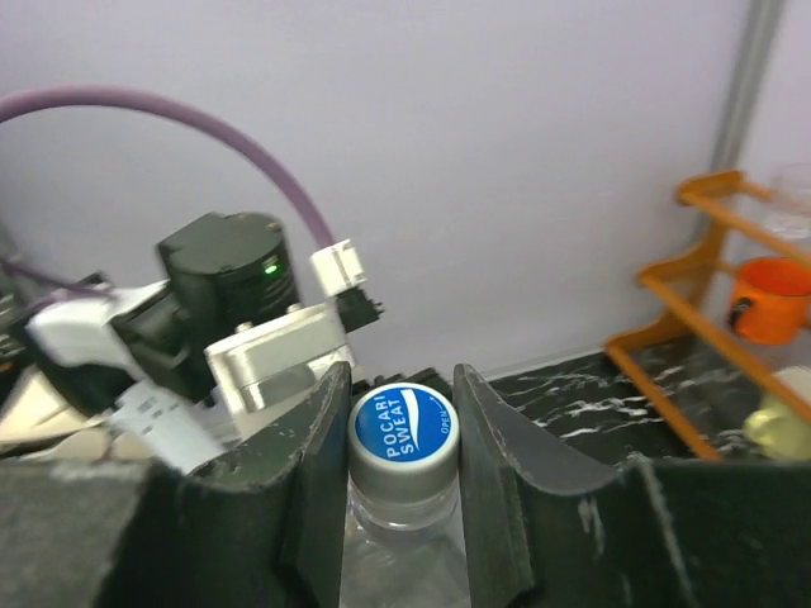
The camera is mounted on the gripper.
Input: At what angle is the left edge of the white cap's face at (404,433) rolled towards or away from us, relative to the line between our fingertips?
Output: 0 degrees
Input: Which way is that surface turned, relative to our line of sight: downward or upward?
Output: Upward
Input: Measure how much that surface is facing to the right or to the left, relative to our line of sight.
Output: 2 degrees to the left
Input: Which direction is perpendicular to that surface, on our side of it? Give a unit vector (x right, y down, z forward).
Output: (-0.02, -0.71, -0.70)
